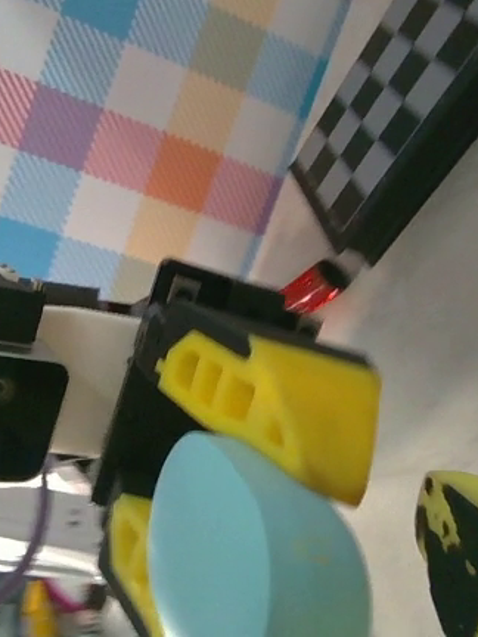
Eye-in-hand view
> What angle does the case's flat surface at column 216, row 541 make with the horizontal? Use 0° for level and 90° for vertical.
3°
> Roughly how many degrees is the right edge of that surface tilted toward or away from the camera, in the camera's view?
toward by 61°
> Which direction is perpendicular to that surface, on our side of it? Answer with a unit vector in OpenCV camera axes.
(-0.86, -0.20, -0.47)
